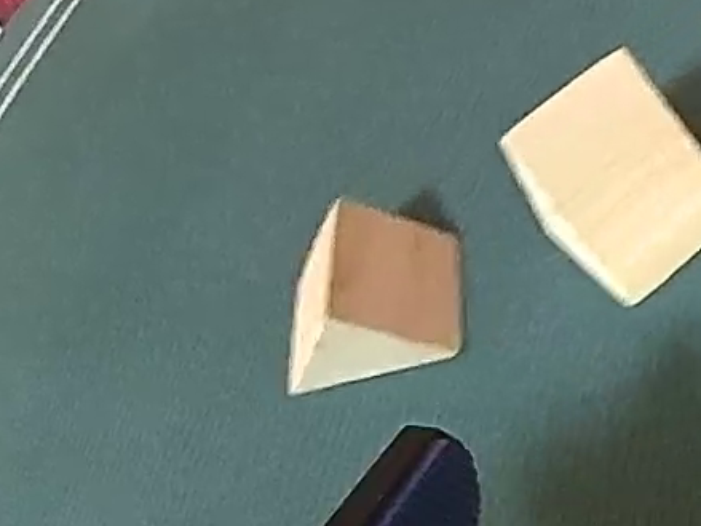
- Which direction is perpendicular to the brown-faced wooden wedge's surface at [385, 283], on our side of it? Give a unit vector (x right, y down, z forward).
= (0.34, -0.55, -0.76)
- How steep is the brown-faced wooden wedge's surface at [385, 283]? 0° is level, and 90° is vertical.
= 47 degrees
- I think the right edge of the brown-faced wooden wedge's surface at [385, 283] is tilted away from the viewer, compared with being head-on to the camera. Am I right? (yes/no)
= yes
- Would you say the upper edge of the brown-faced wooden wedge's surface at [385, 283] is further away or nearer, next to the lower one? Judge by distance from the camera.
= further away
